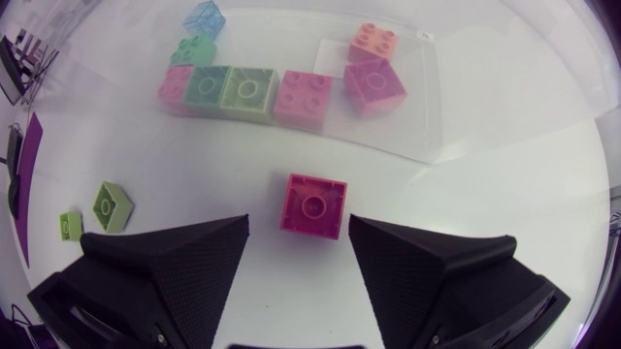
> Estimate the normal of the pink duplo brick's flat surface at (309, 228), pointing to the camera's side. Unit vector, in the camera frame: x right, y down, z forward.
x=-0.04, y=-0.17, z=-0.98
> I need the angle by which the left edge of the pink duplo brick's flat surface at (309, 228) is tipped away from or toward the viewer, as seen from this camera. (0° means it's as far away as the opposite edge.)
2 degrees away
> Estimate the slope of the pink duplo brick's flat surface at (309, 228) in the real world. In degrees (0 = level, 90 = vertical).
1 degree
